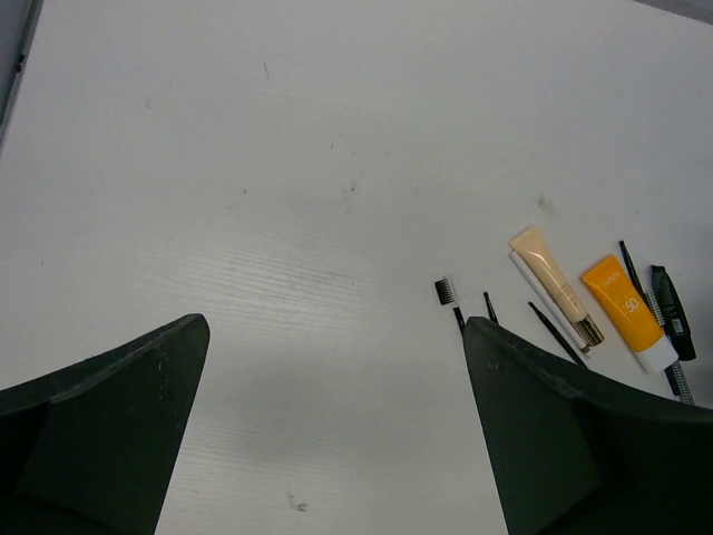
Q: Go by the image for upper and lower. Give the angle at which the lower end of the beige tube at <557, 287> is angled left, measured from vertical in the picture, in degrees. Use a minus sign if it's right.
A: -35
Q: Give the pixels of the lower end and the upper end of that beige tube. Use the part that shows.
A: <597, 344> and <520, 233>
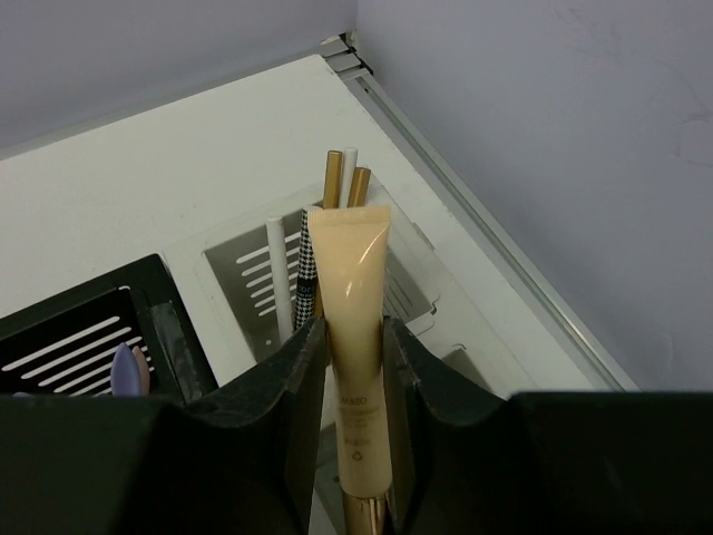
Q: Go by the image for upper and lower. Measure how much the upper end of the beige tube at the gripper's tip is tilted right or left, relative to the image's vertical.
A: 4° left
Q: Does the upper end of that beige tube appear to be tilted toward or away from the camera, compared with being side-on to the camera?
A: Toward the camera
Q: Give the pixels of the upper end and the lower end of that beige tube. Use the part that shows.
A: <346, 209> and <367, 499>
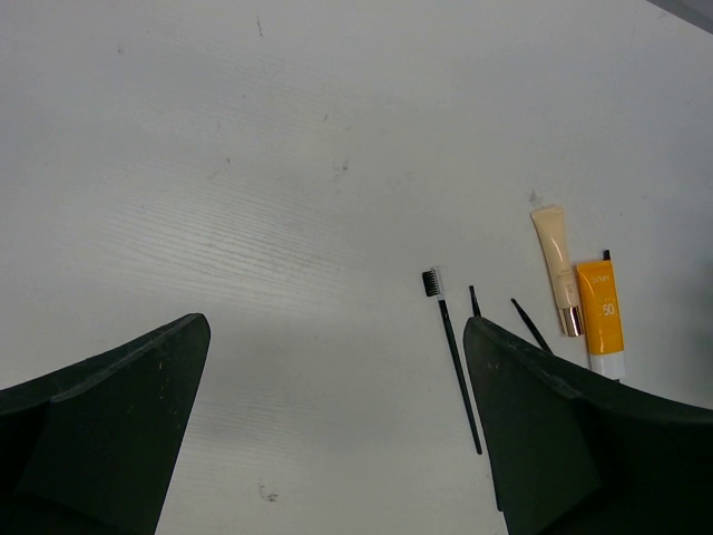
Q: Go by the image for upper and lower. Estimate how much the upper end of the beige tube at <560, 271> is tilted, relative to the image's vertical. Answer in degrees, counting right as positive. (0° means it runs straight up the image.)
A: -13
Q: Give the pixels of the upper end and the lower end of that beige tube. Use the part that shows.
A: <545, 207> and <574, 336>
